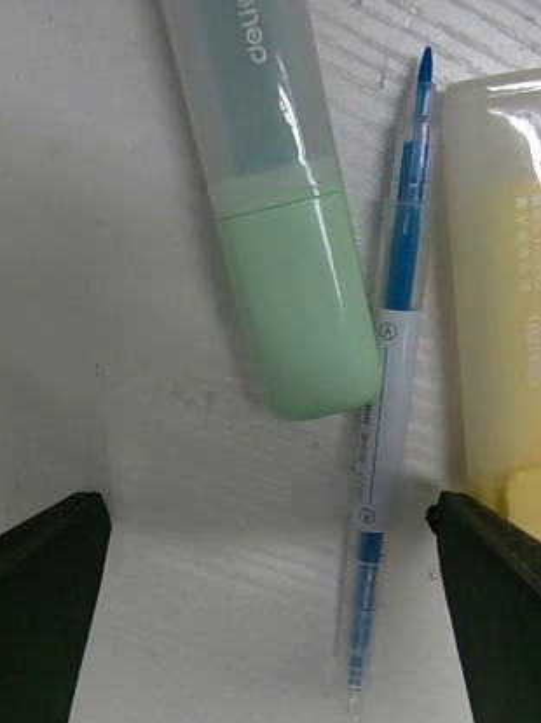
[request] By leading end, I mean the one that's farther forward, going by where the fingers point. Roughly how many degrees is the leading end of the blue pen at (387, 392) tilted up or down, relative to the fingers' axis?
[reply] Up by 60 deg.
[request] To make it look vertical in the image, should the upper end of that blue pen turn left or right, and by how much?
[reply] Turn it left by 7 deg.
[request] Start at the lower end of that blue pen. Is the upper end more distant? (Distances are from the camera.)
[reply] No.
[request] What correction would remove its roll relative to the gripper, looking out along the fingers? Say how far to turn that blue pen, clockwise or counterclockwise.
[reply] Turn it counterclockwise by 5 deg.
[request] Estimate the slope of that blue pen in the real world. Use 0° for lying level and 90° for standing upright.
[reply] 1 deg.
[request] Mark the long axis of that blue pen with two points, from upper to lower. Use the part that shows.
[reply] (428, 49) and (347, 715)
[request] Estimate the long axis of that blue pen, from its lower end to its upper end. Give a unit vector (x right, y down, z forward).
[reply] x=0.06, y=-0.96, z=-0.26
